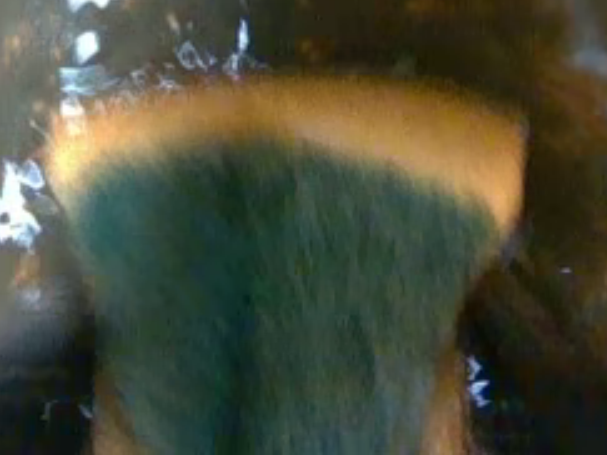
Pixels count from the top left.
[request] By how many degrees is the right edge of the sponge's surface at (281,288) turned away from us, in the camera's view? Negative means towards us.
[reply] -3
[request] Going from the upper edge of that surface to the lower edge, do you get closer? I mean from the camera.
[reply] no
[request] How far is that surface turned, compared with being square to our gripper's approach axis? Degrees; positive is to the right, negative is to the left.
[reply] -2
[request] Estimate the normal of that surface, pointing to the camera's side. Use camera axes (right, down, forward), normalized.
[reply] x=-0.02, y=0.28, z=-0.96
